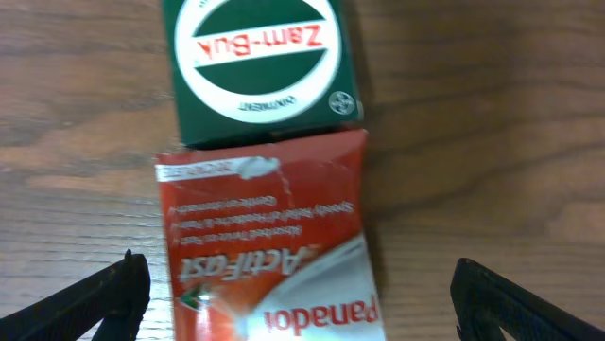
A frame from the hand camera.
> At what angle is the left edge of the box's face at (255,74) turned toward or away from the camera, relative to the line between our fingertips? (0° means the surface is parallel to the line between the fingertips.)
3 deg toward
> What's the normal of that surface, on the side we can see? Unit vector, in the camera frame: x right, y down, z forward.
x=0.06, y=0.00, z=-1.00
